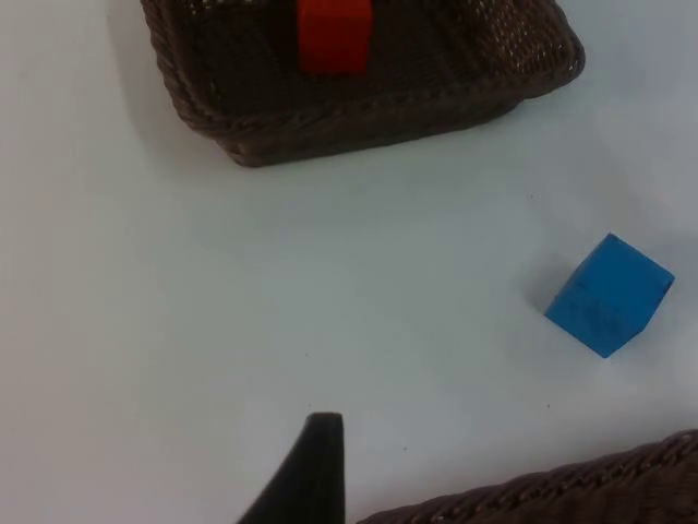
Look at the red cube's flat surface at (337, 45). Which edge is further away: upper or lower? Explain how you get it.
Normal (right, down, forward): [0.08, 0.85, -0.52]
Result: lower
